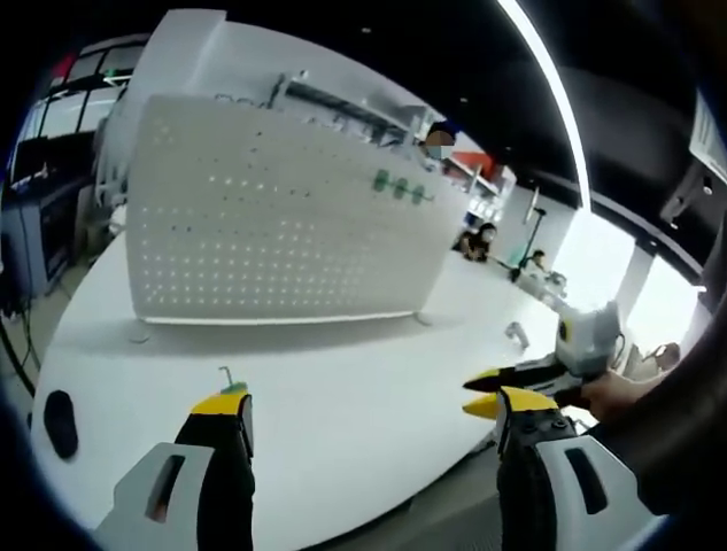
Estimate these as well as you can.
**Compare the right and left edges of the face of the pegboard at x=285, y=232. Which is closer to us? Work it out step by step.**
Normal (right, down, forward): [0.50, 0.48, -0.72]
Result: Left

